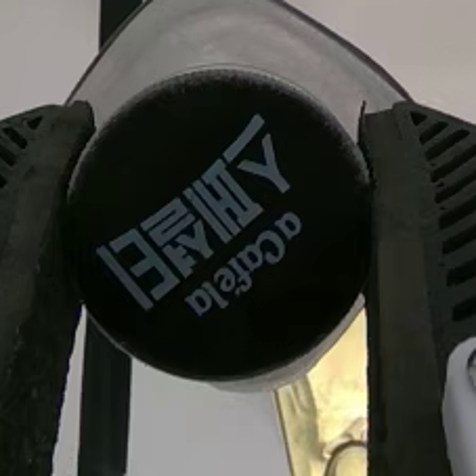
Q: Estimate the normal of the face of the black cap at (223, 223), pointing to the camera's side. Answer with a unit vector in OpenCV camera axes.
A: [-0.04, 0.32, -0.95]
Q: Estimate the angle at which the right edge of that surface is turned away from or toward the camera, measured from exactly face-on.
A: 3° toward the camera
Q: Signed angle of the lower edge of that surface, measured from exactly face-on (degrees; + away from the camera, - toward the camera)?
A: 18
